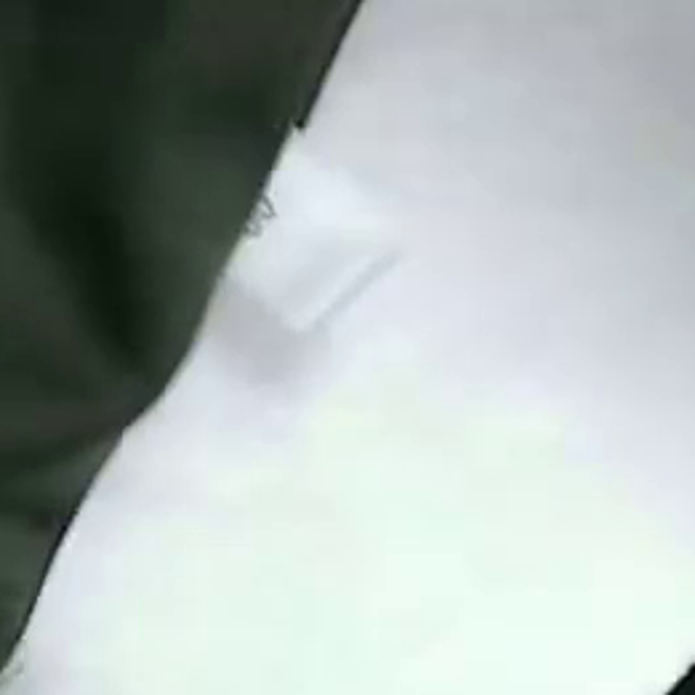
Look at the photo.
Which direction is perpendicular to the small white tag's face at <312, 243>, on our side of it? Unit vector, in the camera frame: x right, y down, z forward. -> x=0.32, y=0.32, z=-0.89
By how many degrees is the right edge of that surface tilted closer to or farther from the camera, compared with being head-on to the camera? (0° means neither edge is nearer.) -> 18 degrees farther
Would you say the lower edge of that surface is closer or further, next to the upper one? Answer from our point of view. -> Further
